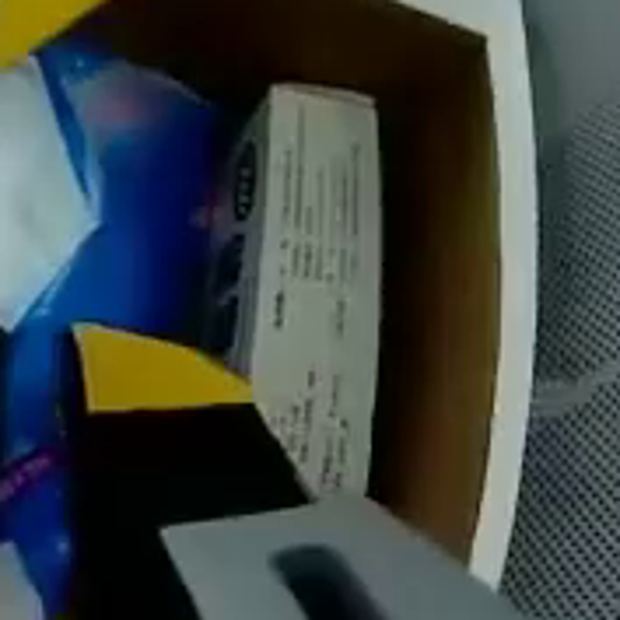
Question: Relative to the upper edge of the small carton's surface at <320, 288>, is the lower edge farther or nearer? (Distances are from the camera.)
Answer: Nearer

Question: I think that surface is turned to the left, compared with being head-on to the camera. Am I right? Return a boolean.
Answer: False

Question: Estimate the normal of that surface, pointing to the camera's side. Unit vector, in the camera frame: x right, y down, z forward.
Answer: [0.44, -0.19, -0.88]

